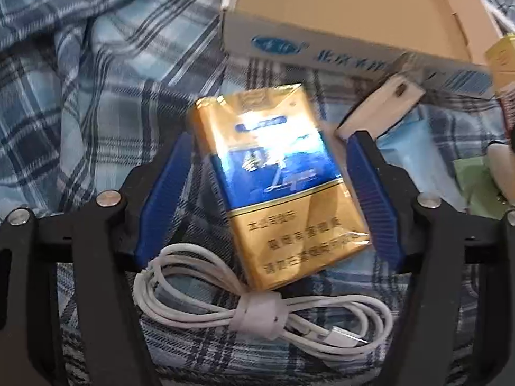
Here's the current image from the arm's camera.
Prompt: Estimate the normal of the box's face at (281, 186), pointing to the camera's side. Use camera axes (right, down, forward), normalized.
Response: (0.19, -0.23, -0.95)

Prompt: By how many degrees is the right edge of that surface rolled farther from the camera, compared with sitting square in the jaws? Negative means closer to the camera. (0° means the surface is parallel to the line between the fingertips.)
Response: 11

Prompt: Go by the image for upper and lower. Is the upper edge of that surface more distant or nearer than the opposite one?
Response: More distant

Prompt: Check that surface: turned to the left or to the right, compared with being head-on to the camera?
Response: Right

